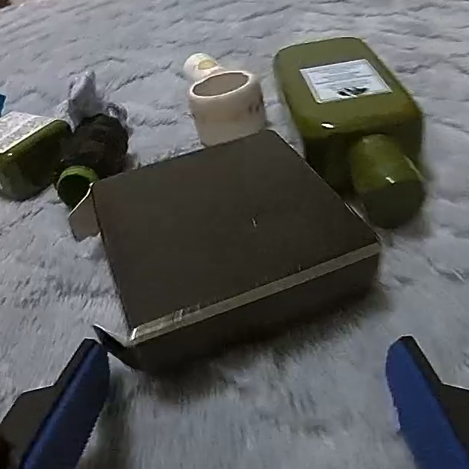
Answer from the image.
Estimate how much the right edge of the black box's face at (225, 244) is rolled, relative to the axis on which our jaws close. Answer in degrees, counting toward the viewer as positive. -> 4
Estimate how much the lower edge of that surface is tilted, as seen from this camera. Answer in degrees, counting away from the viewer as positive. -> -43
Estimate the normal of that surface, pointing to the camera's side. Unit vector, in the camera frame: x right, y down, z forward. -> (-0.08, -0.69, -0.71)
